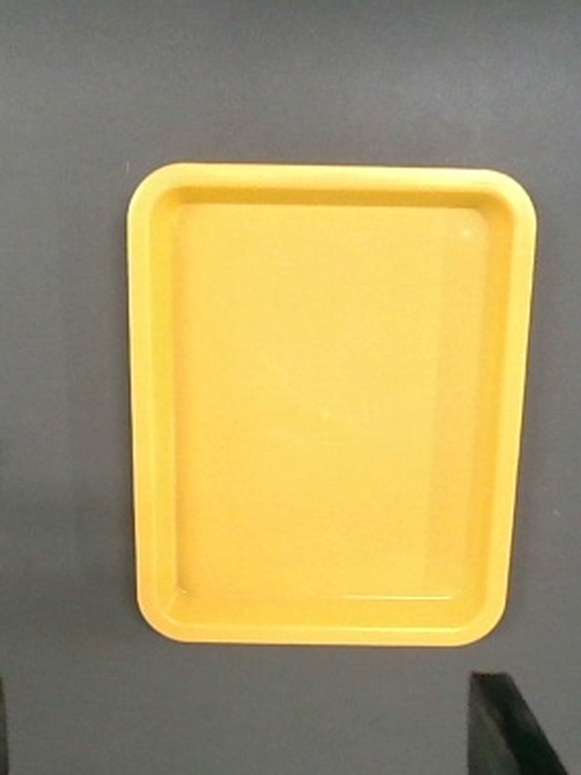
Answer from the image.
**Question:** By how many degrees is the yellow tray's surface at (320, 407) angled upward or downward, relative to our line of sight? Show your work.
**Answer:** Normal (right, down, forward): x=0.01, y=0.18, z=-0.98
Result: Down by 12°

